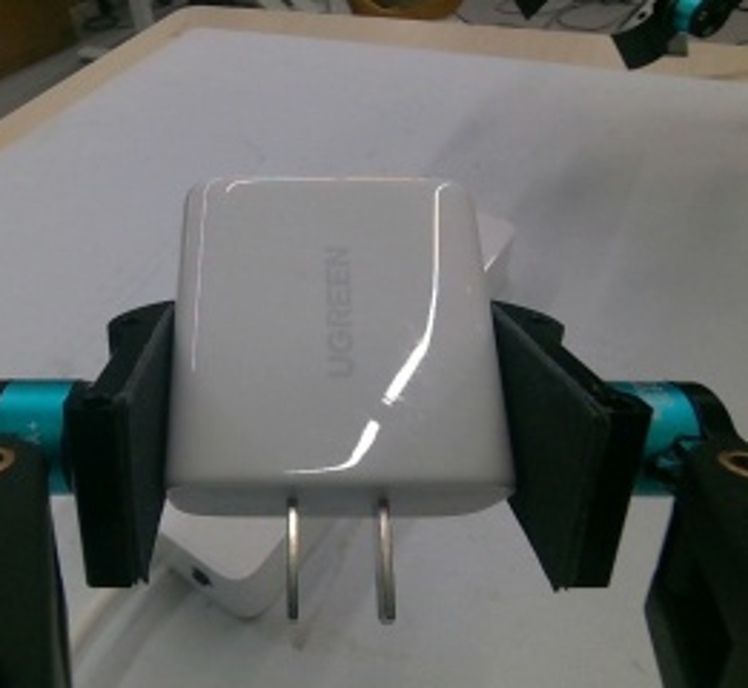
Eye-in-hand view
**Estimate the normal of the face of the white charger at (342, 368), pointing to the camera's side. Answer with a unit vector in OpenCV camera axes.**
[0.13, -0.41, -0.90]

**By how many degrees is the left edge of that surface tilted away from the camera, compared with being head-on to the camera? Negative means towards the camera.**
-5

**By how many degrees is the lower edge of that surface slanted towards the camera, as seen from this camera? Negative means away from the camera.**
22

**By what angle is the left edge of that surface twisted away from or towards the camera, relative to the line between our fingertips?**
1° away.

